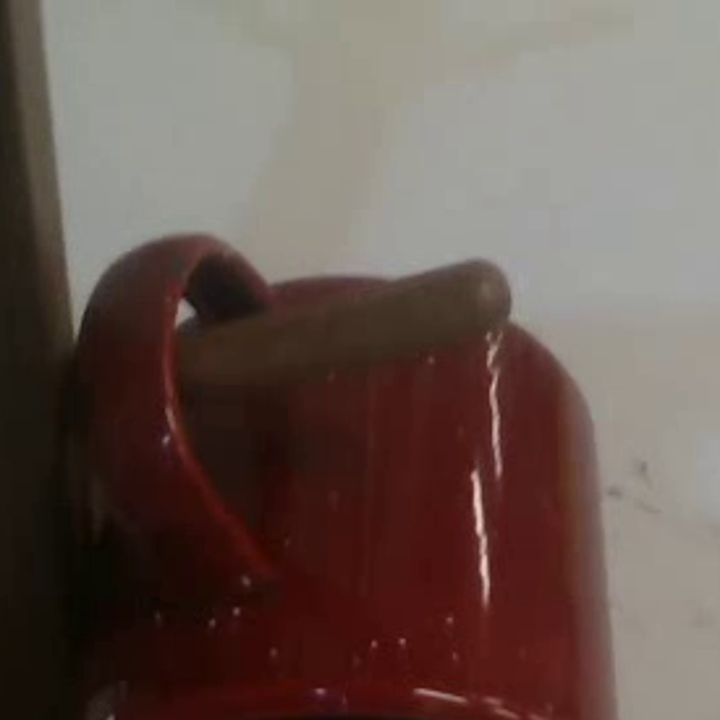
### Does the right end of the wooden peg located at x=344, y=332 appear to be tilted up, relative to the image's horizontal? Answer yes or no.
Yes.

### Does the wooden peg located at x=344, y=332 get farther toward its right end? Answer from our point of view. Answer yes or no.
No.

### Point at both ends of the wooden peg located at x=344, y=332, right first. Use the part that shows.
x=510, y=293 and x=175, y=371

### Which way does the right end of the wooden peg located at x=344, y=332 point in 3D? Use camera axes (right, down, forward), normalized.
(0.88, -0.20, -0.42)

